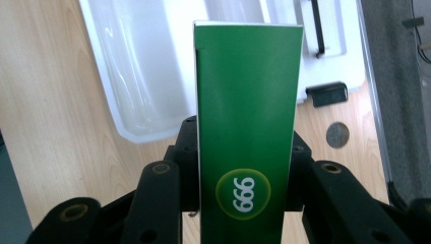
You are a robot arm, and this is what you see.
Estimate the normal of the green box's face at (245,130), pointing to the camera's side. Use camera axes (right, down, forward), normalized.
x=0.02, y=0.28, z=-0.96

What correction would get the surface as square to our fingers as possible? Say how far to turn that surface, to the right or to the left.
Turn it 1° to the left.

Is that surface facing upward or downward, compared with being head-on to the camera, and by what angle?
19° downward.

